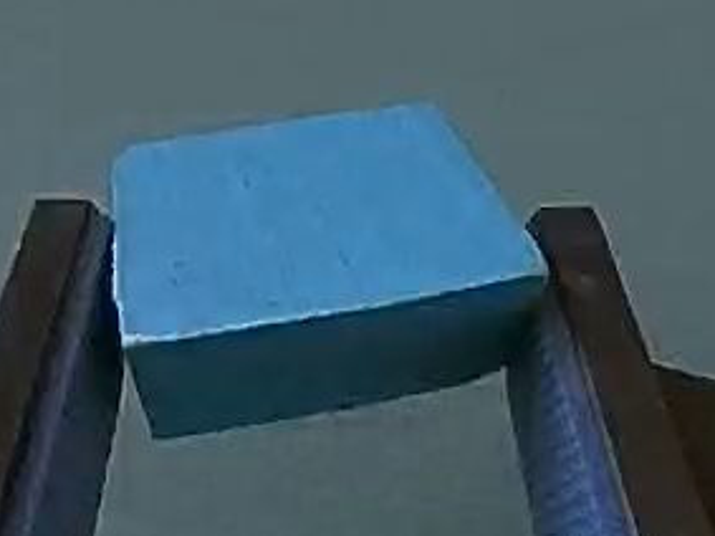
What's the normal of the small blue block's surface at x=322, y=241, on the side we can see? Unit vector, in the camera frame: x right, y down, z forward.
(-0.03, -0.80, -0.60)
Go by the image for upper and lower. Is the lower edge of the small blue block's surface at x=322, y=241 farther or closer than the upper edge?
closer
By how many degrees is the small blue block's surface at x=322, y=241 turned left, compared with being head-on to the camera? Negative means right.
4
